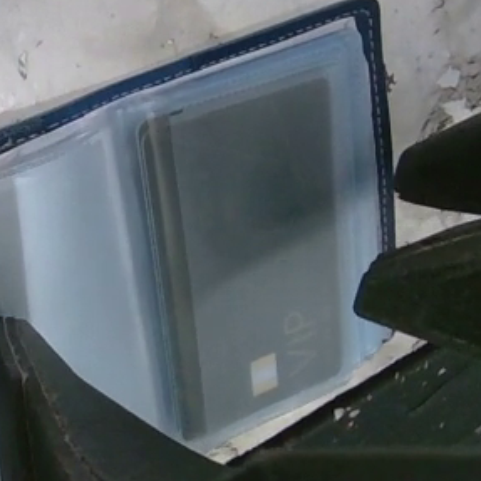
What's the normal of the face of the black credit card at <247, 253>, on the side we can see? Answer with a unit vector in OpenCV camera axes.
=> x=0.65, y=0.21, z=-0.73
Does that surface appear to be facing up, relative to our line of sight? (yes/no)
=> no
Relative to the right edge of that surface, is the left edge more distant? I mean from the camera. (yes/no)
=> no
